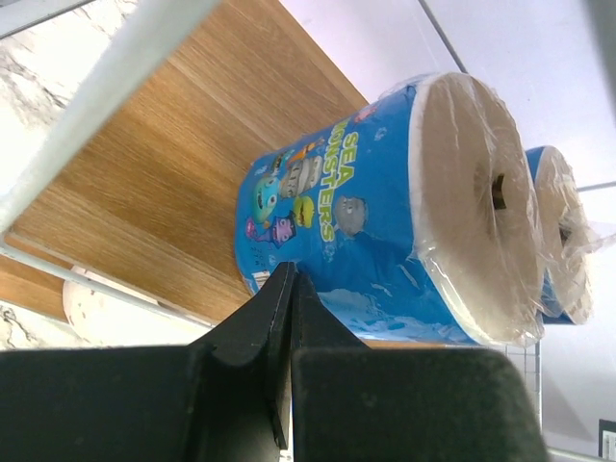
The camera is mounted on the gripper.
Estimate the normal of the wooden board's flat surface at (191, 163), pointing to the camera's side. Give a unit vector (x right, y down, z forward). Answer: x=0.69, y=-0.15, z=-0.71
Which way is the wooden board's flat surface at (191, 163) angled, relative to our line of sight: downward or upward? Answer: Up.
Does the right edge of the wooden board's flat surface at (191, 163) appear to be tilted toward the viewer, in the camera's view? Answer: No.
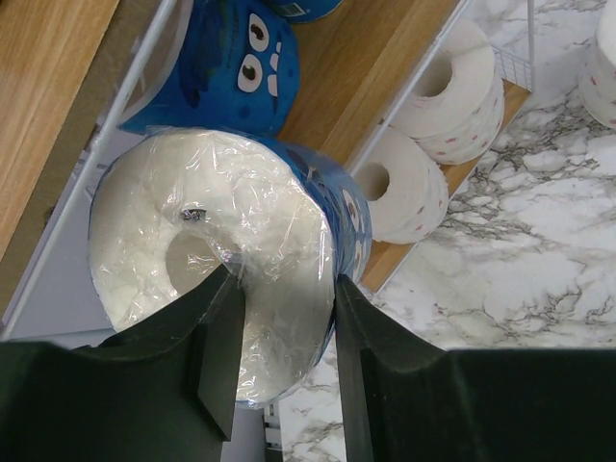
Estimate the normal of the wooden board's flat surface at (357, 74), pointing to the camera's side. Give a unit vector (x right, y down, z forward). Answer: x=-0.50, y=-0.05, z=-0.87
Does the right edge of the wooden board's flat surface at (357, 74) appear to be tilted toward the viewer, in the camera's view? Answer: Yes.
